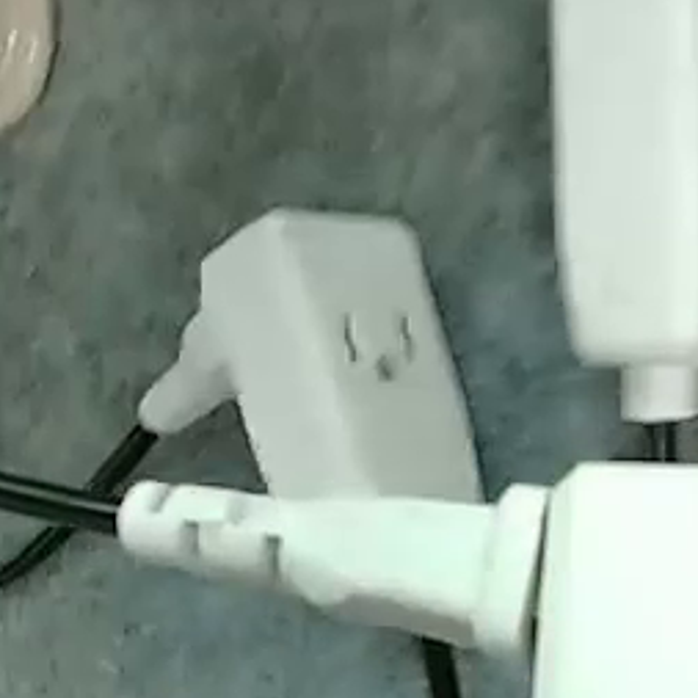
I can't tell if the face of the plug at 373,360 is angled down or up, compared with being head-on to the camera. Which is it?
Up.

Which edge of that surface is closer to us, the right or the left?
Left.

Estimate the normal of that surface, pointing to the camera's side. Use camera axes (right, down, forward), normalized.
[0.61, -0.39, -0.69]

